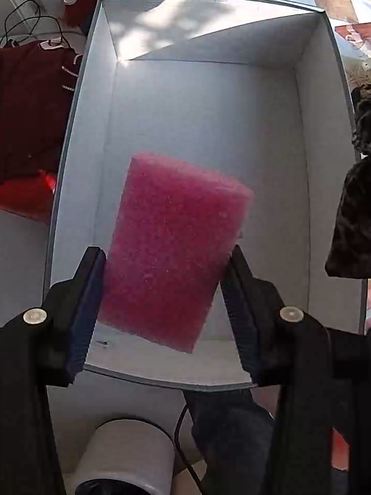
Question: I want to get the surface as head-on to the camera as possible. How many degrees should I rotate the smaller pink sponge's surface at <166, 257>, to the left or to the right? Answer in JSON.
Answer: {"turn": "right", "degrees": 7}

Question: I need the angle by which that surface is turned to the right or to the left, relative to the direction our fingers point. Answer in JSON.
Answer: {"direction": "left", "degrees": 9}

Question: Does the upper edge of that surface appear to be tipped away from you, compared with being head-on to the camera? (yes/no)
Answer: No

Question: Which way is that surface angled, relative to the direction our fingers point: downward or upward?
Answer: Up

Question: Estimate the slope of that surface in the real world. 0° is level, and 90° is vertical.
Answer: 20 degrees

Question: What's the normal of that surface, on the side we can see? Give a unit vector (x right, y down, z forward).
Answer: x=-0.06, y=0.28, z=-0.96

